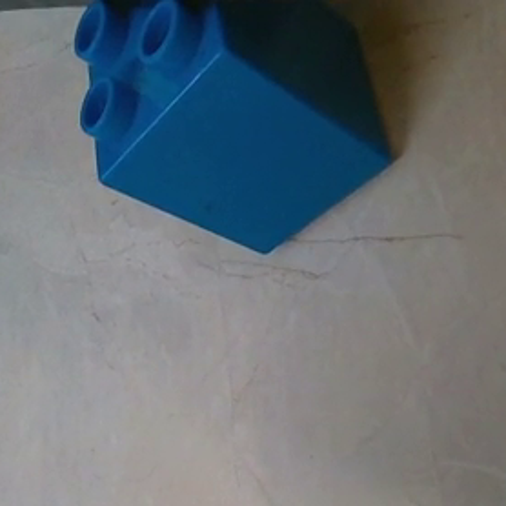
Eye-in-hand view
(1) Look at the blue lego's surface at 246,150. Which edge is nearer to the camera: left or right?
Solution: The left edge
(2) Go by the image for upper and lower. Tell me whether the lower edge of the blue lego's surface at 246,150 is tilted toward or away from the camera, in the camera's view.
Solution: Away from the camera
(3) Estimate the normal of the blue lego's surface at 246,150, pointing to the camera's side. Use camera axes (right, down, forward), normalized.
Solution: x=0.15, y=0.82, z=-0.56
